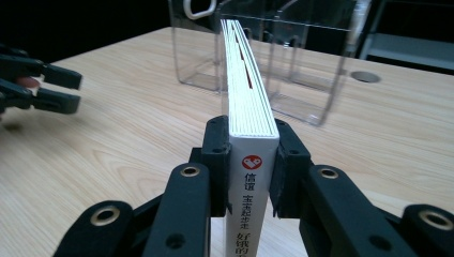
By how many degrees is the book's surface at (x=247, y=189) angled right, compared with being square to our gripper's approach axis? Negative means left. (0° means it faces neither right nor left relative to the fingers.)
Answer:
1
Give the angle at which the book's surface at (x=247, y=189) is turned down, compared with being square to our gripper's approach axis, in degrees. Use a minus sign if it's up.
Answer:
12
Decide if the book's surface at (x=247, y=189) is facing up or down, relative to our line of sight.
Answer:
down
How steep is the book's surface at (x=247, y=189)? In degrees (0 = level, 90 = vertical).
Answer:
83 degrees
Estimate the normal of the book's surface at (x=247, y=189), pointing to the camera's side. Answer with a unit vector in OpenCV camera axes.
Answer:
(0.02, 0.50, -0.86)
